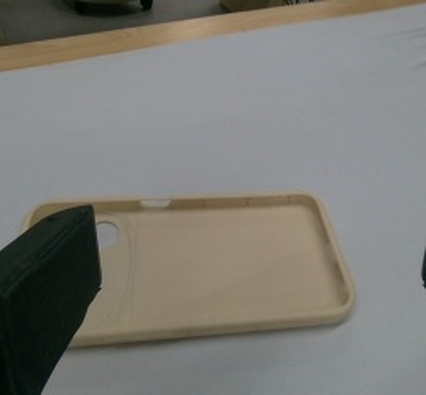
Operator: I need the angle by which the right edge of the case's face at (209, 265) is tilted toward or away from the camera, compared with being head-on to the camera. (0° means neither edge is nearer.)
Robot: 2 deg away from the camera
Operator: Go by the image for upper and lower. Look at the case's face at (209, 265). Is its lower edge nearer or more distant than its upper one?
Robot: nearer
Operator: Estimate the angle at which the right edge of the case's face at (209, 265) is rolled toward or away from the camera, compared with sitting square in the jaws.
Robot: 3 deg away from the camera
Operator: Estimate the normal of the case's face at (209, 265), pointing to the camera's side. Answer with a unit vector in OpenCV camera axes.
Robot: x=0.04, y=-0.68, z=-0.73
